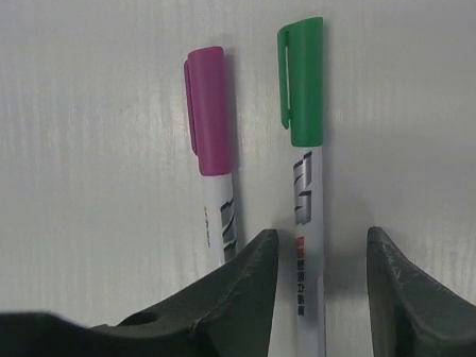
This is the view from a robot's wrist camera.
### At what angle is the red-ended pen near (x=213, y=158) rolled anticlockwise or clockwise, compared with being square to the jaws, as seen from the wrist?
3° anticlockwise.

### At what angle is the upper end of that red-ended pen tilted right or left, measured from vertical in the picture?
6° left.

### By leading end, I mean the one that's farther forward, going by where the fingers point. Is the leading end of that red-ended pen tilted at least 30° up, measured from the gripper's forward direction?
Yes.

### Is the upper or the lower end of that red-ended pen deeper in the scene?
The lower end.

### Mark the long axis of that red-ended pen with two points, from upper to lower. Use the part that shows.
(x=201, y=47) and (x=224, y=266)

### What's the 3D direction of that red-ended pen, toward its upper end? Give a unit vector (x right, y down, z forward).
[-0.09, -0.97, -0.21]

